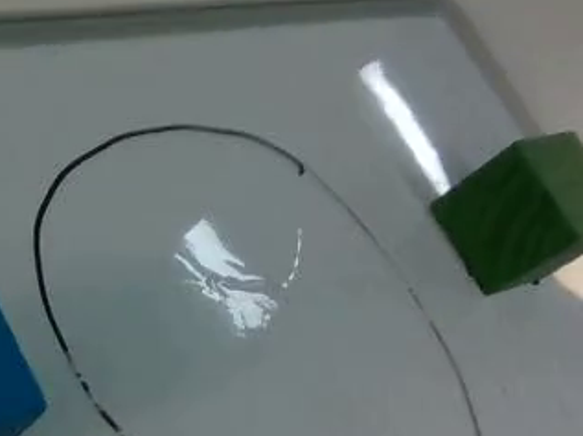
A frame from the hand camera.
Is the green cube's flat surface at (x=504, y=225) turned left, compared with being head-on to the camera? Yes.
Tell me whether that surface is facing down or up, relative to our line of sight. Down.
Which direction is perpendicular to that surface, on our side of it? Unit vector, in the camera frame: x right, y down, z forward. x=-0.60, y=0.16, z=-0.78
